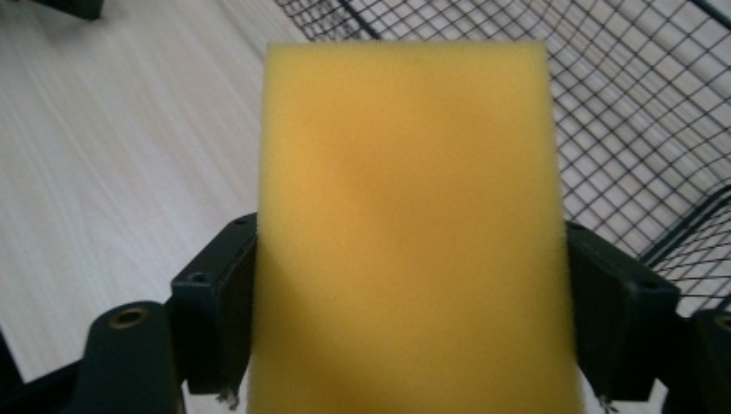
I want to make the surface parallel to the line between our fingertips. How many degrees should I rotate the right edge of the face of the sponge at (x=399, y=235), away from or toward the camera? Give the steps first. Normal (right, down, forward): (-0.01, -0.18, -0.98)
Line between the fingertips: (1.00, 0.01, 0.01)
Result: Turn it 1° away from the camera
